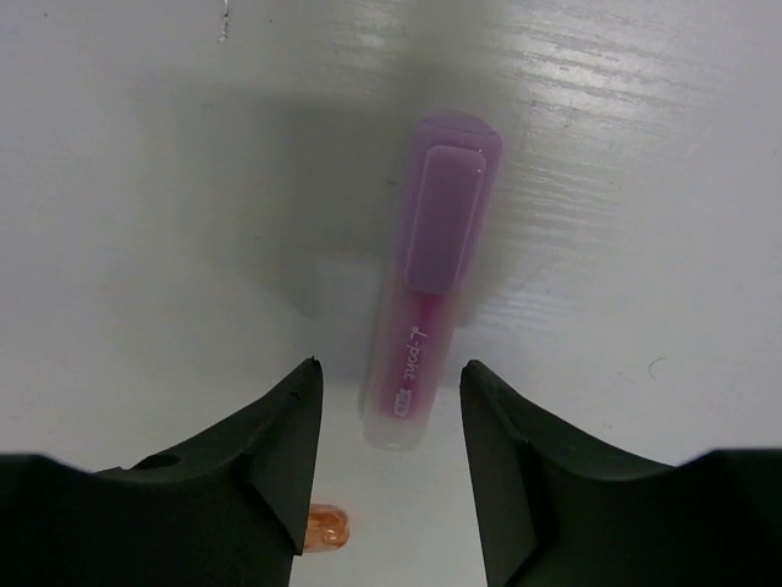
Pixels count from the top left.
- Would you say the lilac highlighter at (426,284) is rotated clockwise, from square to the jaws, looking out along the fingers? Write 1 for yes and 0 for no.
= 1
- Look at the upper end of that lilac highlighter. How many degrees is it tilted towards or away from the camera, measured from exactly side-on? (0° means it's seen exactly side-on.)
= 37° towards the camera
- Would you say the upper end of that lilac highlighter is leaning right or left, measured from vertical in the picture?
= right
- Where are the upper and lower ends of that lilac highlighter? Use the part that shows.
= (464,114) and (389,449)
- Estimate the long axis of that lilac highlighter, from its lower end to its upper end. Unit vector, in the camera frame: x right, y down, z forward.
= (0.14, -0.82, -0.56)
